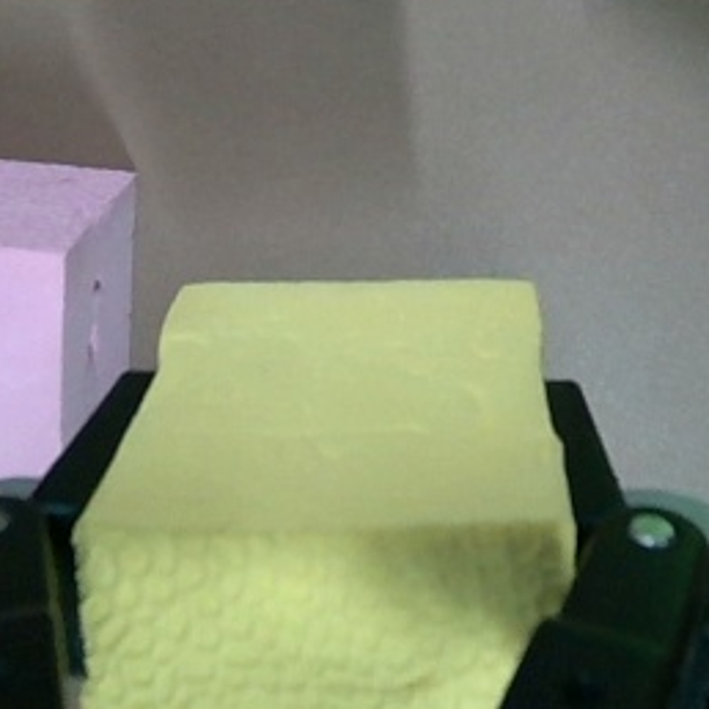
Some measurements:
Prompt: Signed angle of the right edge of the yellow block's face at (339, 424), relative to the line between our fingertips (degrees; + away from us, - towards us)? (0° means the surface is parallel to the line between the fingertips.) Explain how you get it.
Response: Normal (right, down, forward): [-0.02, -0.89, -0.46]
Line between the fingertips: [1.00, -0.01, -0.06]
Result: 1

